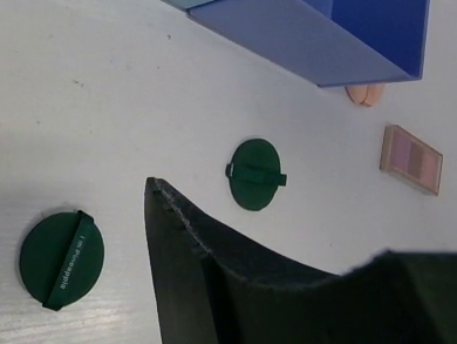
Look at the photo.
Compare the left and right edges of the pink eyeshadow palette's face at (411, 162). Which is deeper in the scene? the right edge
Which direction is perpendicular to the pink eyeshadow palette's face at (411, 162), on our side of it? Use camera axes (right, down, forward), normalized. x=0.74, y=0.05, z=-0.67
